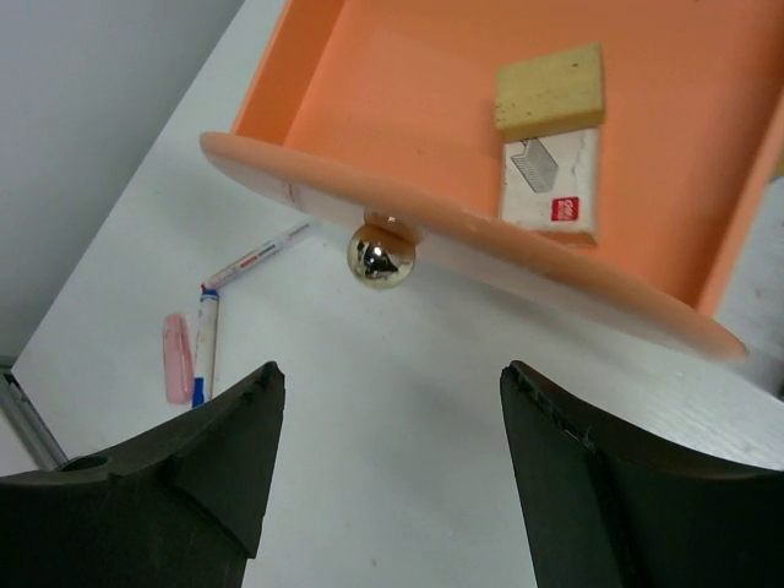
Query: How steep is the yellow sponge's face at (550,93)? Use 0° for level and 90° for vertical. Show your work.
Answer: Normal (right, down, forward): [-0.47, -0.06, -0.88]
Up: [-0.40, -0.24, -0.89]
Result: 11°.
